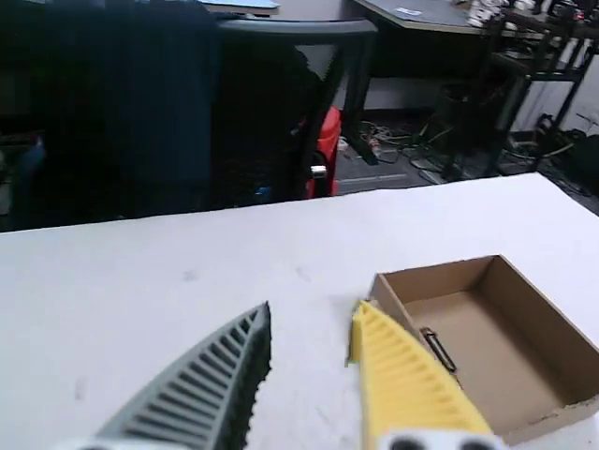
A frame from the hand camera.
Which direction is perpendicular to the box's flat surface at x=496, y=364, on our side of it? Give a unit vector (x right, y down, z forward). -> [0.13, -0.77, -0.62]
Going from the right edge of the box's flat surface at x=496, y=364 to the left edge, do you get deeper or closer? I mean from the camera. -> Closer.
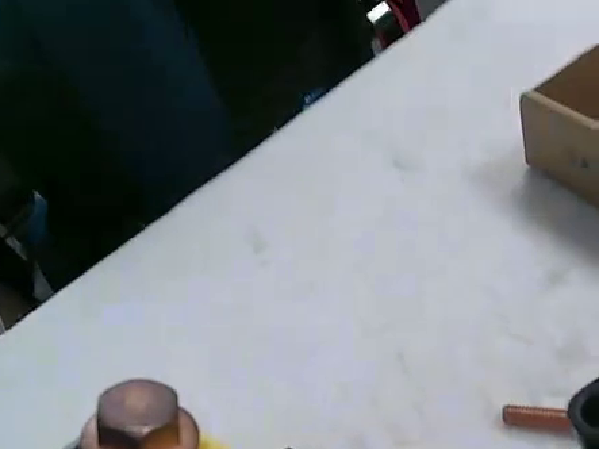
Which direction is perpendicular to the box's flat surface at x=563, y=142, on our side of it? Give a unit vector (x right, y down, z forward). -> [-0.84, 0.52, -0.17]
